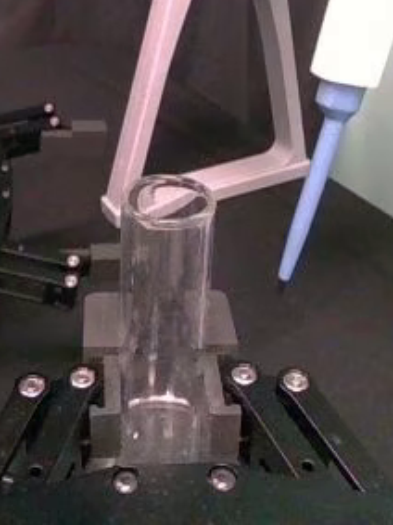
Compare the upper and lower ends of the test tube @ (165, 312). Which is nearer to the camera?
the upper end
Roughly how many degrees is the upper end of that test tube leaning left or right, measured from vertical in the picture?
1° right
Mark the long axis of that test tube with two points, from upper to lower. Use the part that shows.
(166, 175) and (164, 465)
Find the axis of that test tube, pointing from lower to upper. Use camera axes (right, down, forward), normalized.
x=0.03, y=-0.90, z=-0.43
